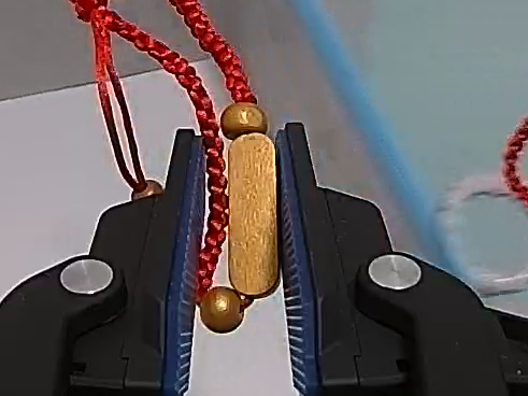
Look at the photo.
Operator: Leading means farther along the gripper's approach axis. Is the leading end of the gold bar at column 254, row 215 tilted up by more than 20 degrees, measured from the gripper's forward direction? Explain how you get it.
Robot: Ends: upper column 248, row 133; lower column 260, row 297
Axis, lower to upper (right, down, forward): x=-0.08, y=-0.93, z=0.35
Fingers: x=-0.05, y=-0.54, z=0.84
Result: Yep
